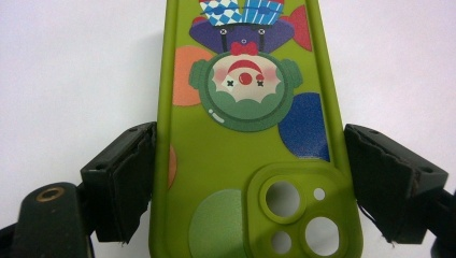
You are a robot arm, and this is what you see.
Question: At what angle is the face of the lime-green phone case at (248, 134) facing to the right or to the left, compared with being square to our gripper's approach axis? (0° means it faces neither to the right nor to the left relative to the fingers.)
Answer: right by 1 degree

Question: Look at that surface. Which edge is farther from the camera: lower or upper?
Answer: upper

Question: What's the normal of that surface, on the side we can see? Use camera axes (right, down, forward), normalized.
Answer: [0.02, -0.33, -0.94]

